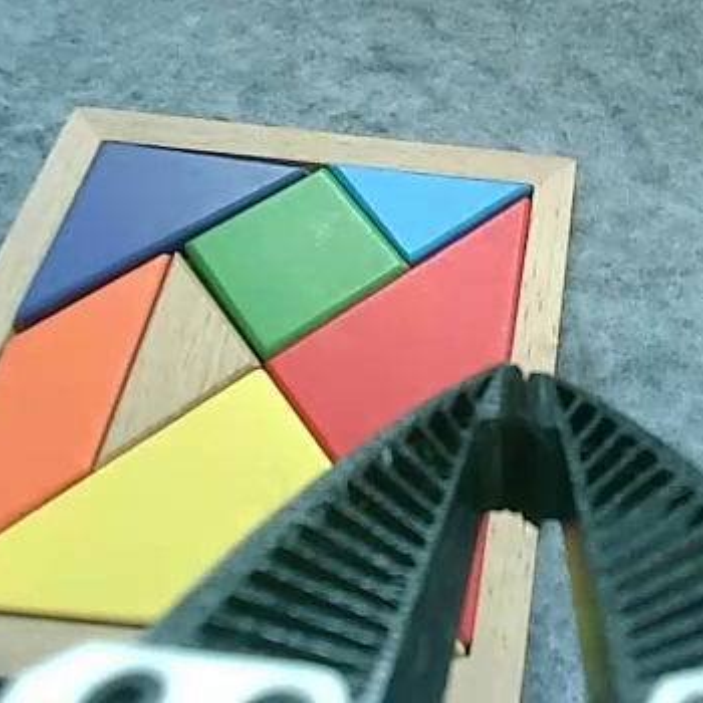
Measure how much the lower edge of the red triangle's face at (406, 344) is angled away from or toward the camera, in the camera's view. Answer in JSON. {"direction": "toward", "degrees": 26}
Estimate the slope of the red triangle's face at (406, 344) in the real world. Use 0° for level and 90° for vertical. 1 degree
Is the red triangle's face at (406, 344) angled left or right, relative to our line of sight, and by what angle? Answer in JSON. {"direction": "left", "degrees": 5}
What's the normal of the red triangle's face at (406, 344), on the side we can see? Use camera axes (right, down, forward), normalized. (-0.13, -0.43, -0.89)
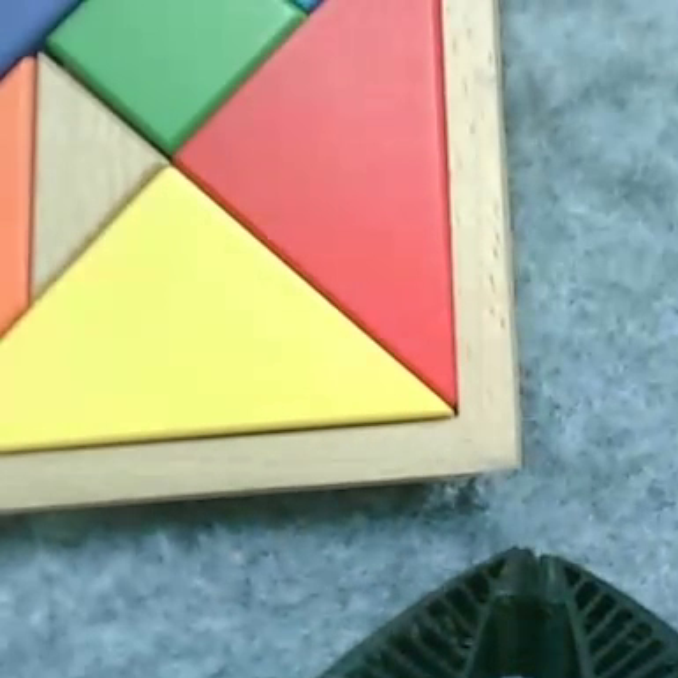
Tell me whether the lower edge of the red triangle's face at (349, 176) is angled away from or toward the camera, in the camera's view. toward
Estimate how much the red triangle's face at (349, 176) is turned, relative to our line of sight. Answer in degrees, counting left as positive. 19
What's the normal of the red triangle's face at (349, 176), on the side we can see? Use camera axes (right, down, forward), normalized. (-0.32, -0.26, -0.91)
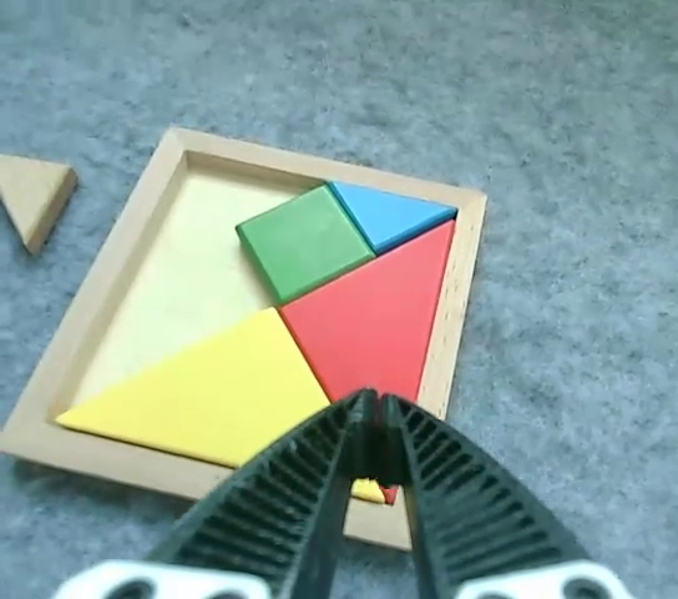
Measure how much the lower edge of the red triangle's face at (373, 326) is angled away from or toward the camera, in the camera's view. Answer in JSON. {"direction": "toward", "degrees": 24}
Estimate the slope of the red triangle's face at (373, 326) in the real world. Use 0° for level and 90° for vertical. 1 degree
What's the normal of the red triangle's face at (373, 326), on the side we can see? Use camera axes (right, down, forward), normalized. (-0.04, -0.45, -0.89)
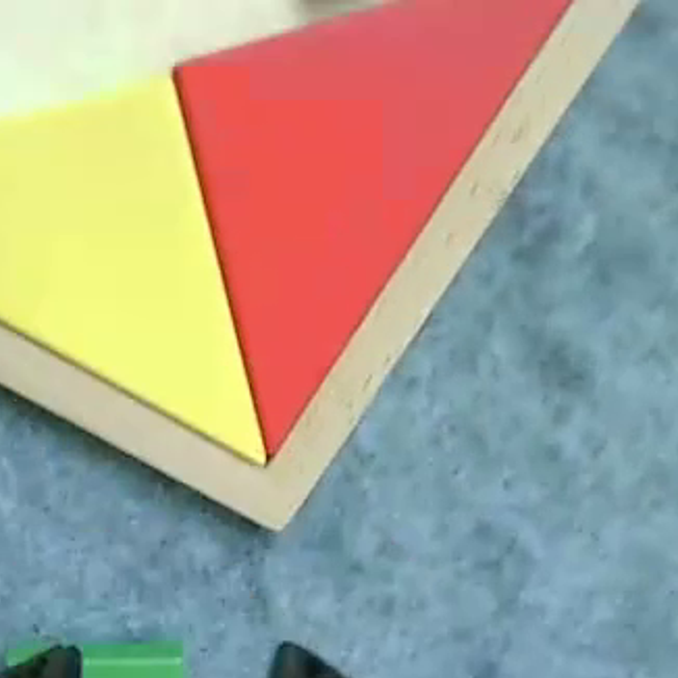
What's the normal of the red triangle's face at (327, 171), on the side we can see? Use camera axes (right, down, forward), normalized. (0.23, 0.13, -0.96)
